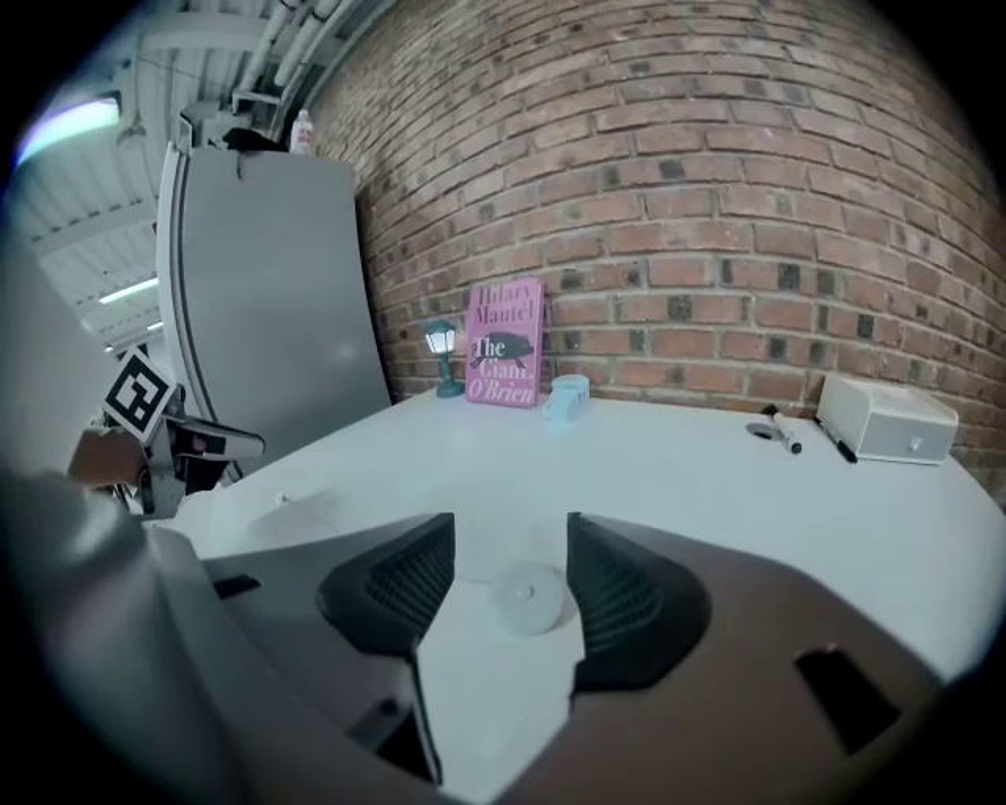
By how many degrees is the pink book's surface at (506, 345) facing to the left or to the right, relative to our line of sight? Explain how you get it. Normal (right, down, forward): x=-0.54, y=0.06, z=-0.84
Result: to the left by 32°
